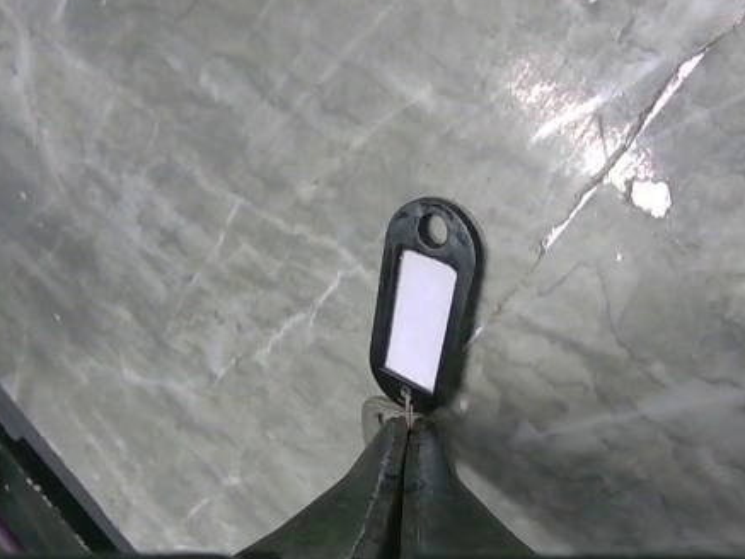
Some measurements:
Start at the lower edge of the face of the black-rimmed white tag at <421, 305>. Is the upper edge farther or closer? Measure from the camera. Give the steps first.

Normal (right, down, forward): [-0.62, 0.27, -0.74]
Result: closer

